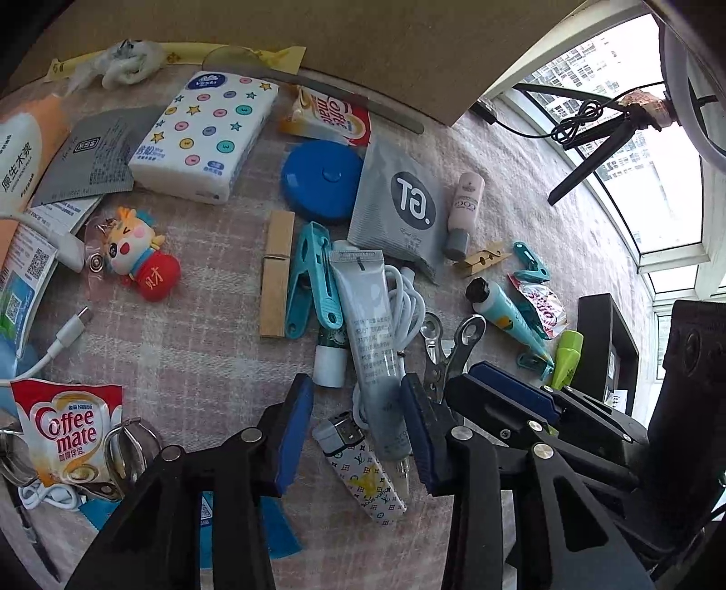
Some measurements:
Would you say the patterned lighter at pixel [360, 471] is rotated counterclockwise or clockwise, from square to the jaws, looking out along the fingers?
CCW
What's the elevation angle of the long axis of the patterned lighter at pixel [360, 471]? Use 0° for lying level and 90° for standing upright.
1 deg
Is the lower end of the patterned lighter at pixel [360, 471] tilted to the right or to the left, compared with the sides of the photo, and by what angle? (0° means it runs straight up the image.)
34 deg right
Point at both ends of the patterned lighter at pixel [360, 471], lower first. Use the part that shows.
[395, 520] and [327, 419]
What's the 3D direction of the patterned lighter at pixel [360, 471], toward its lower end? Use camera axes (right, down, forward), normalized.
(0.43, 0.90, 0.06)
